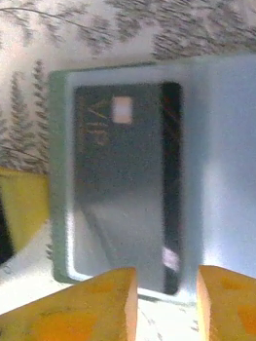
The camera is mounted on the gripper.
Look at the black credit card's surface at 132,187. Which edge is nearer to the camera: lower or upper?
The upper edge.
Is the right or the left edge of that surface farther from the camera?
The left edge.
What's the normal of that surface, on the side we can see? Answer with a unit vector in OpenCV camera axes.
(-0.55, 0.12, -0.82)
